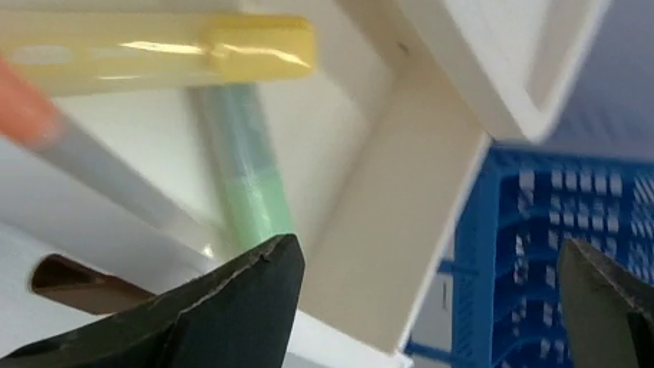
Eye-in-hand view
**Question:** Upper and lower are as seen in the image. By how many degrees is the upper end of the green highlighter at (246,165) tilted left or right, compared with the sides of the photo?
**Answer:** left by 15 degrees

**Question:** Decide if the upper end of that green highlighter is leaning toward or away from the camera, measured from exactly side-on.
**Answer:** toward the camera

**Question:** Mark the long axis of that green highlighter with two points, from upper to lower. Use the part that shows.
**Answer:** (225,84) and (267,244)

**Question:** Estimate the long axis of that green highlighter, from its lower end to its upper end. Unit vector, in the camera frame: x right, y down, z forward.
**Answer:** (-0.19, -0.93, -0.31)

